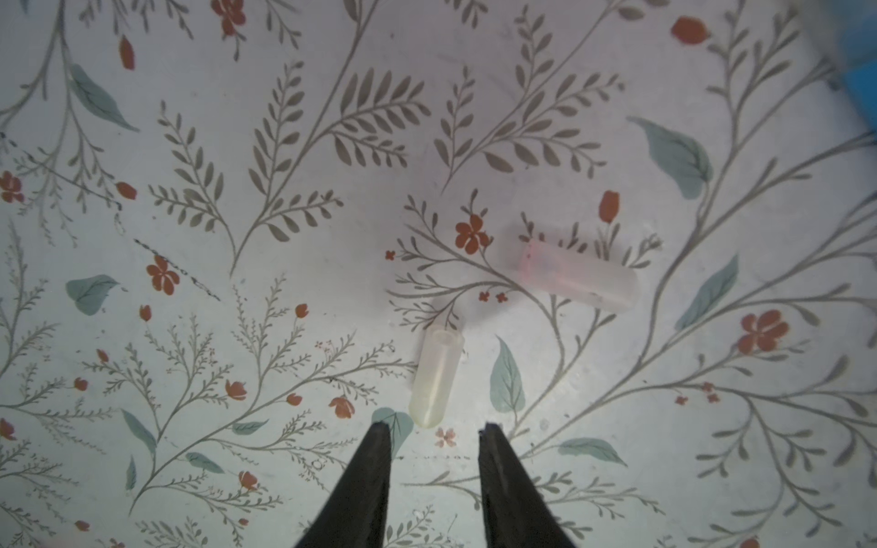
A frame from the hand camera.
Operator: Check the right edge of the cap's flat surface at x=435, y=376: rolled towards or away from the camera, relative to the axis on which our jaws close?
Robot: Towards the camera.
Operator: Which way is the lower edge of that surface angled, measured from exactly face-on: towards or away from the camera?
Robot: Away from the camera.
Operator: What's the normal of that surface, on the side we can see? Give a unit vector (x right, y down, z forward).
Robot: (-0.15, 0.28, -0.95)
